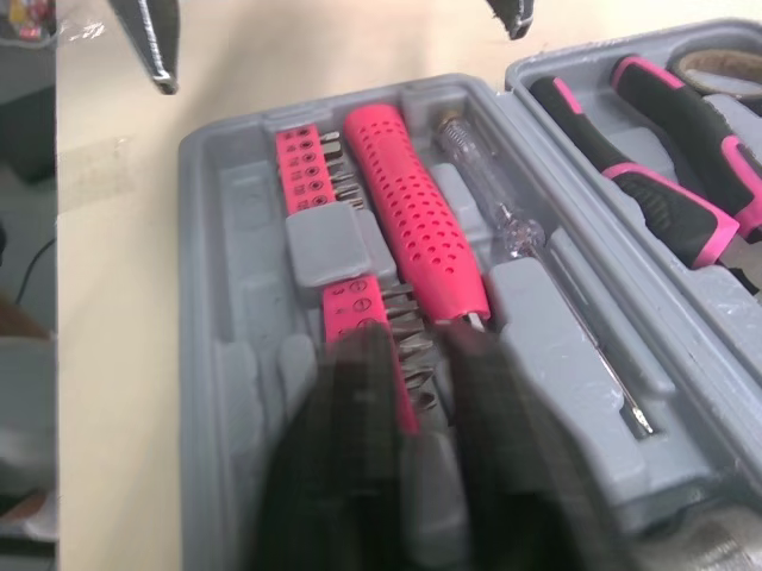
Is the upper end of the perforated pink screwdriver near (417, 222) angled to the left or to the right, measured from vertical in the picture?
To the left.
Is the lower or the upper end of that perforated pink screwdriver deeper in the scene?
The upper end.
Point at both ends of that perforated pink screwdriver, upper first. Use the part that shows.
(363, 106) and (468, 333)
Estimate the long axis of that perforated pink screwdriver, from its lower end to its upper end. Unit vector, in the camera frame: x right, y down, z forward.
[-0.27, -0.76, 0.59]
